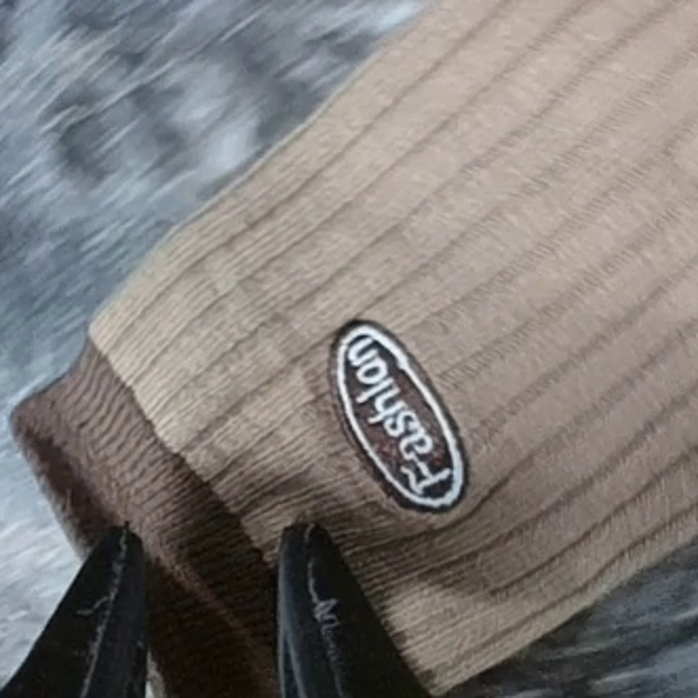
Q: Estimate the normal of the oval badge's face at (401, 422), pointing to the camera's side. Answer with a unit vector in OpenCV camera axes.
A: (-0.33, 0.06, -0.94)
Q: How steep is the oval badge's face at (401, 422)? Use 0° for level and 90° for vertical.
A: 2 degrees
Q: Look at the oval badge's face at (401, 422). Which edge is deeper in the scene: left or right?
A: left
